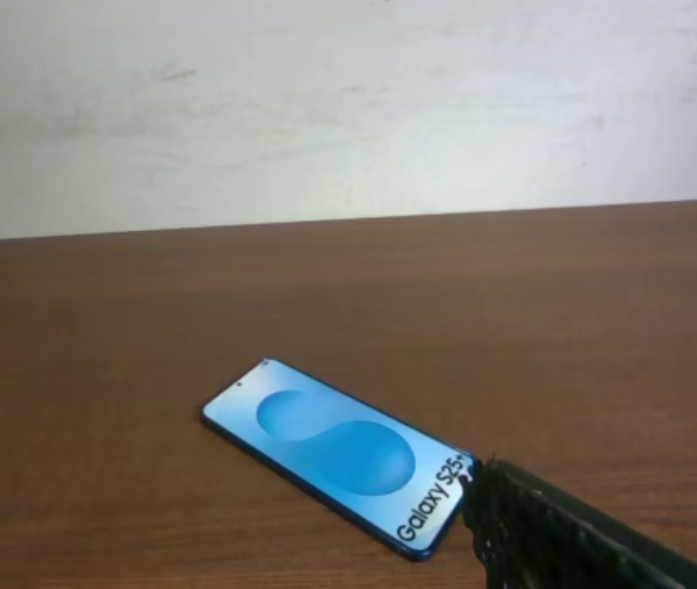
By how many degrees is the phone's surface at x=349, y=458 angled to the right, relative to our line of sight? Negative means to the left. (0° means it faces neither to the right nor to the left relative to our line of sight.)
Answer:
4
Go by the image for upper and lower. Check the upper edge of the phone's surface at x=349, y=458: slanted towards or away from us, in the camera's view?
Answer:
Away.
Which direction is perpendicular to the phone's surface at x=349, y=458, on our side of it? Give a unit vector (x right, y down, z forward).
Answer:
(0.03, -0.85, -0.53)
